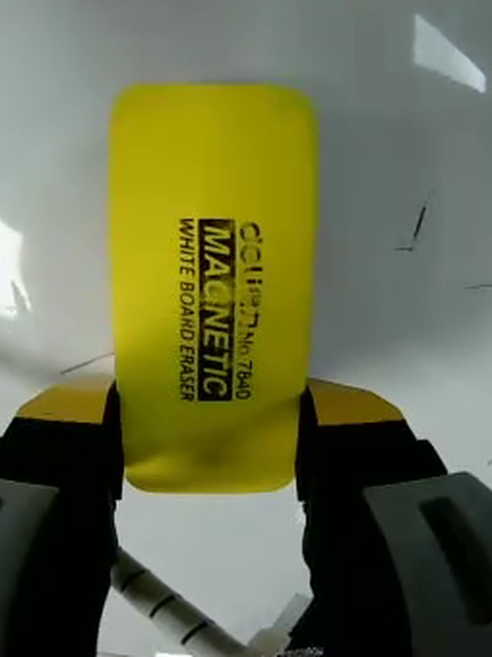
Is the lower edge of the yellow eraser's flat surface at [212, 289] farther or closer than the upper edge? Farther.
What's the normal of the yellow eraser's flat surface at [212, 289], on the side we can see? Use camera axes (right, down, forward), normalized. (0.11, 0.29, -0.95)
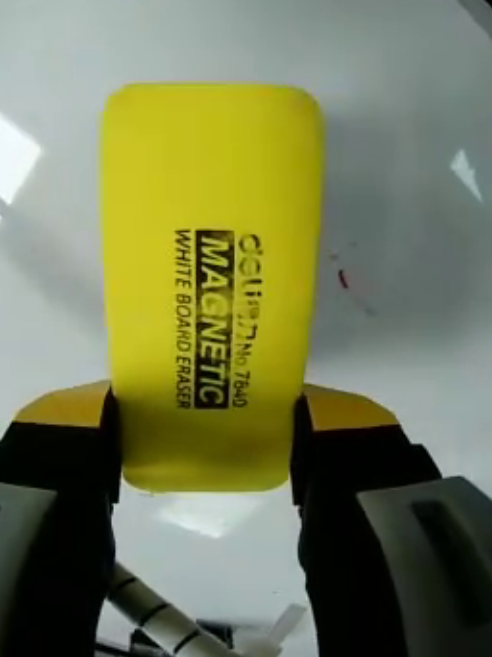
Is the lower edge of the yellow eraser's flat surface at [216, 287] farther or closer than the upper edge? Farther.
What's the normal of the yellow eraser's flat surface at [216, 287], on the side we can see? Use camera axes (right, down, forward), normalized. (0.10, 0.40, -0.91)
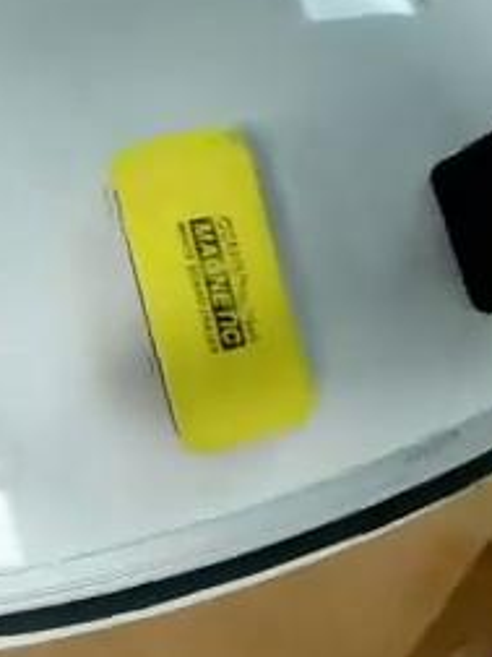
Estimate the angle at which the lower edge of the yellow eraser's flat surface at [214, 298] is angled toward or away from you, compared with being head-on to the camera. Toward me by 6°.
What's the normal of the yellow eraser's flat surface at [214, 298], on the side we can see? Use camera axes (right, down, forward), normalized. (0.18, -0.04, -0.98)
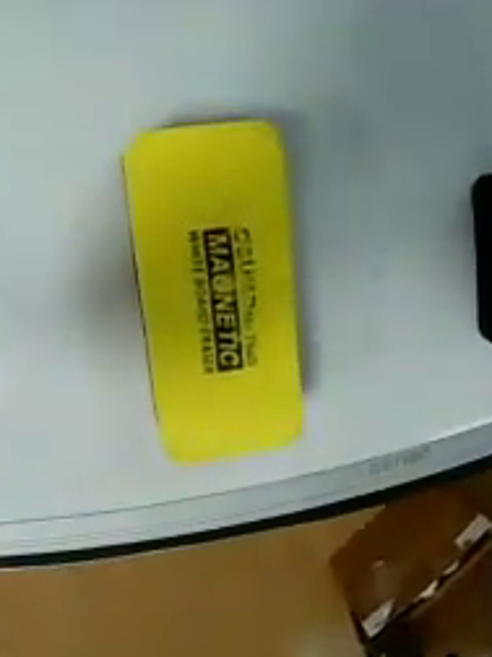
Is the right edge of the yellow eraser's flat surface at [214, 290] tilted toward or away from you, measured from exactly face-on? Away from me.
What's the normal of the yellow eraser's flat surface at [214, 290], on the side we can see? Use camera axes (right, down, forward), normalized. (0.19, 0.27, -0.94)
